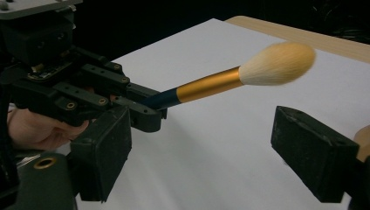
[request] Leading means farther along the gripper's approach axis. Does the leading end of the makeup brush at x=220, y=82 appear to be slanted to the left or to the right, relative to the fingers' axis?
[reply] to the left
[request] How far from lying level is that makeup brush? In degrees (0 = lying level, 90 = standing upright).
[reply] 23 deg
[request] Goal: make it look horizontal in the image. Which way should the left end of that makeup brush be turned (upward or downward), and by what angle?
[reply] turn it upward by 17 deg
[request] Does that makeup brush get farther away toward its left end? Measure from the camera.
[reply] yep
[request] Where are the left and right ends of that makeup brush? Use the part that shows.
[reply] x=141, y=107 and x=315, y=54
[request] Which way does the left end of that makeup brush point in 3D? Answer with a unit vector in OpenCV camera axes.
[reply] (-0.78, 0.20, 0.59)
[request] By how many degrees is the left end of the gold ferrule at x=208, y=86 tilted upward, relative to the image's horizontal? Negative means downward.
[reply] -18
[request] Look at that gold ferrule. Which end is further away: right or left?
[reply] the left end
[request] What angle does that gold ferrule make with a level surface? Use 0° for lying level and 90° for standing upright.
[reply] 21 deg
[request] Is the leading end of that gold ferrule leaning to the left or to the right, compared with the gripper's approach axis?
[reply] to the left
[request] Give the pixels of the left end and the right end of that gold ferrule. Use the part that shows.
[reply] x=177, y=96 and x=241, y=75
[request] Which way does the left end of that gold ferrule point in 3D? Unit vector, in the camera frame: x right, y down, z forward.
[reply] (-0.82, 0.23, 0.52)
